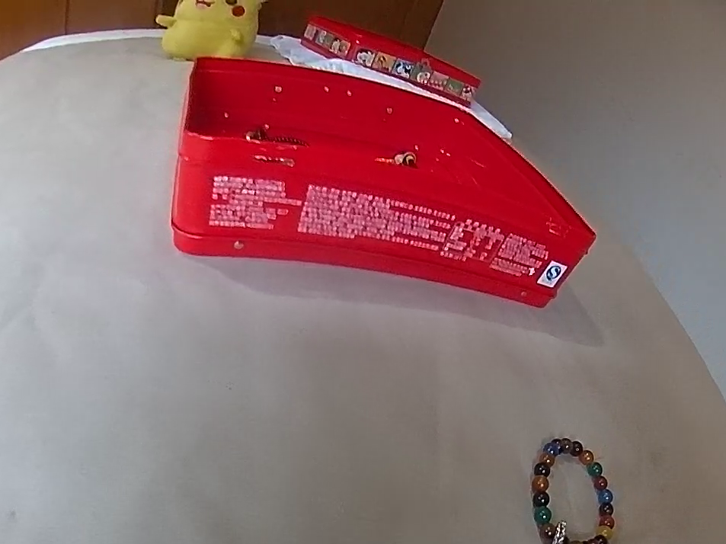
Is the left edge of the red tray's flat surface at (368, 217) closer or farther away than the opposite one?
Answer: Closer
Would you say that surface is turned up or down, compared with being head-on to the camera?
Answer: Down
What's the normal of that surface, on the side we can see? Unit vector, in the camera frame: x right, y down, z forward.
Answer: (0.23, 0.59, -0.77)
